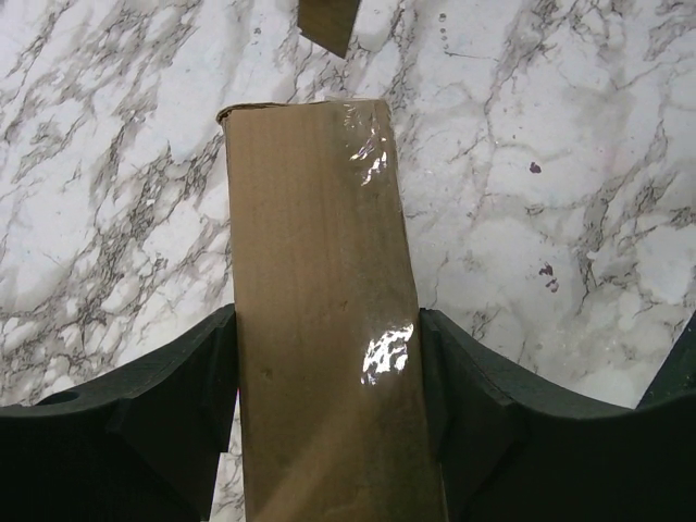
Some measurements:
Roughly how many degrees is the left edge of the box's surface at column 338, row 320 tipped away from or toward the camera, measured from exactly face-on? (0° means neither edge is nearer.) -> toward by 3 degrees
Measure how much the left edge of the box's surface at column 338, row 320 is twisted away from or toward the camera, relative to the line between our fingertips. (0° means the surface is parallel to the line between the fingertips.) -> toward by 4 degrees
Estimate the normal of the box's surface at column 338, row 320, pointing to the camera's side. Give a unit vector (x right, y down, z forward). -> [0.07, -0.20, -0.98]
